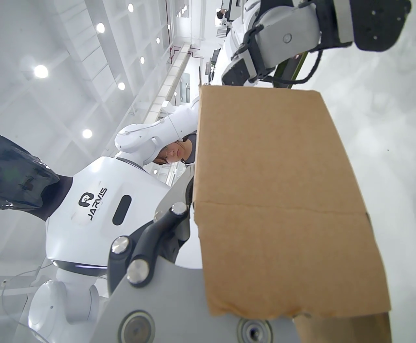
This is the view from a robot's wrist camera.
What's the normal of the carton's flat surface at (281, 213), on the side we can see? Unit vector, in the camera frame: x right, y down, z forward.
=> (0.00, -0.47, -0.88)
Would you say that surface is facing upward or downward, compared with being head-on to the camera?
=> Up.
